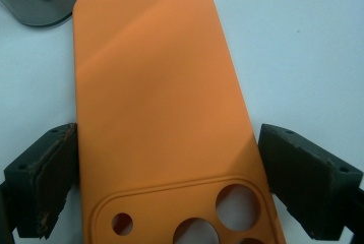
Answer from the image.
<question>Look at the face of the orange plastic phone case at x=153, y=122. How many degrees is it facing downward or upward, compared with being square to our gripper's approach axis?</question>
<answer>36° upward</answer>
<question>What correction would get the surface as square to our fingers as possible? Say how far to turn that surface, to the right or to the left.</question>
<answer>0°</answer>
